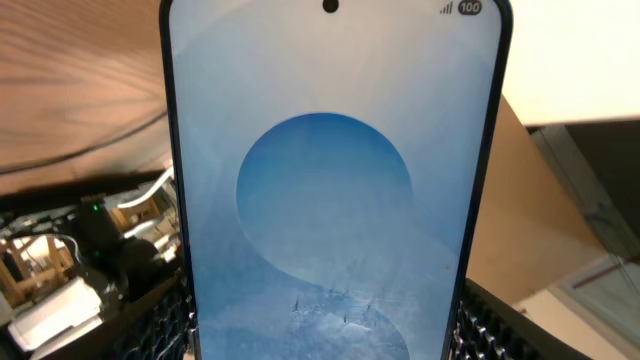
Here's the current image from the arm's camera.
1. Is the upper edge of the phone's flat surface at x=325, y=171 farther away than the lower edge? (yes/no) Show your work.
Normal (right, down, forward): (-0.05, 0.29, -0.96)
Result: no
